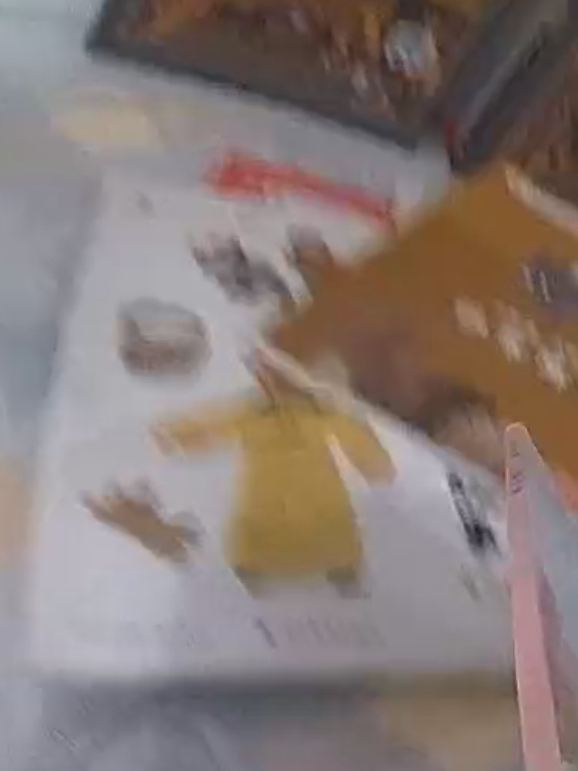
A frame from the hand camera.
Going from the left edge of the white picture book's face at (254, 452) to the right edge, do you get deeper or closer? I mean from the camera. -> Deeper
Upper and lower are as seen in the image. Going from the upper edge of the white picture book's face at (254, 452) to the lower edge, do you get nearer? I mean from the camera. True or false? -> True
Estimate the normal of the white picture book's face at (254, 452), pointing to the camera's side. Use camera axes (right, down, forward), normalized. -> (0.27, -0.71, -0.65)
